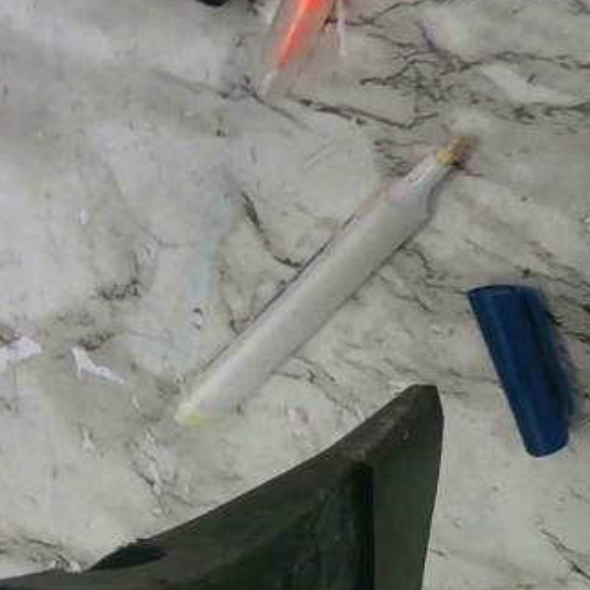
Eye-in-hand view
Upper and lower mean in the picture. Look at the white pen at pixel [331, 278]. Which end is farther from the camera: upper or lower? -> lower
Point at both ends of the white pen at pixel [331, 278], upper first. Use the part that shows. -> [465, 141] and [184, 427]
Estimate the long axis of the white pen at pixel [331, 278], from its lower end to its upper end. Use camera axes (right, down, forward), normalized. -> x=0.54, y=-0.60, z=-0.59
